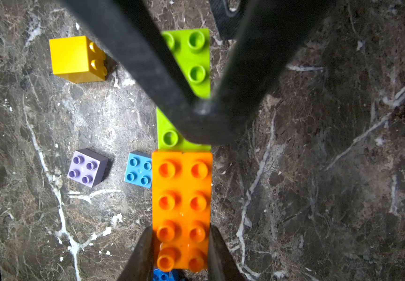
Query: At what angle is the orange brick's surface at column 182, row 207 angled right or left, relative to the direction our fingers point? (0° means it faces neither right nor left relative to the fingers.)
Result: 0 degrees
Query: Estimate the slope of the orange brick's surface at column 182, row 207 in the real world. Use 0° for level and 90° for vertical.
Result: 3 degrees
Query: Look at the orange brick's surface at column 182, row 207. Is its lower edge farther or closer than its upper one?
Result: farther
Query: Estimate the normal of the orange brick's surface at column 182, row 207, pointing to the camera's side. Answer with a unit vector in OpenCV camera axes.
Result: x=0.15, y=0.08, z=-0.99
